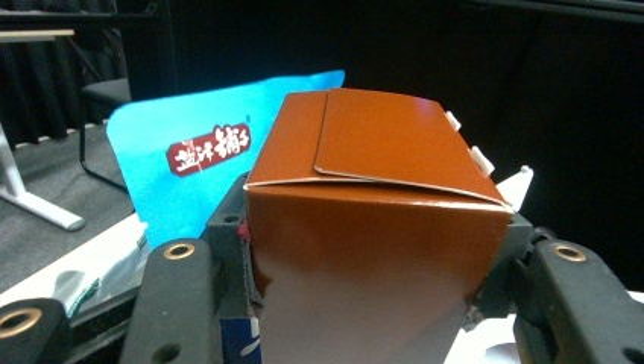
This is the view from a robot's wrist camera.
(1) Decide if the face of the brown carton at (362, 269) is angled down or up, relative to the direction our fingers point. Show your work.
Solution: Normal (right, down, forward): [-0.04, 0.49, -0.87]
Fingers: [0.00, -0.30, 0.95]
Result: Down
